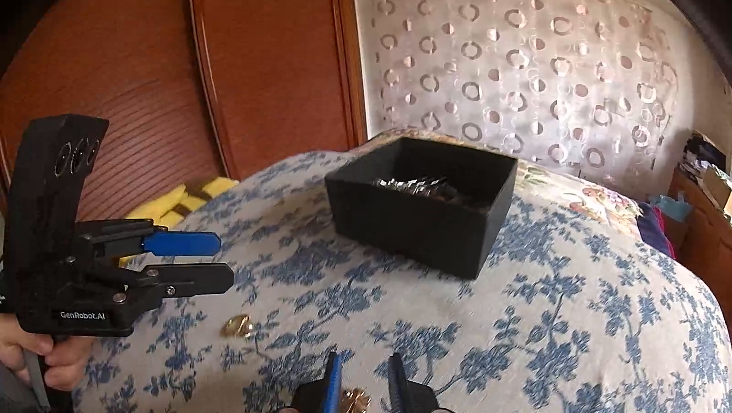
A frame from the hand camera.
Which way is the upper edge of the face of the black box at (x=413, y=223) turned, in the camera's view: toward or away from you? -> toward me
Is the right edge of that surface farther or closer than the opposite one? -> closer
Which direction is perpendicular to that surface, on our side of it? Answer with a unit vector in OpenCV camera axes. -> [-0.56, 0.45, -0.69]
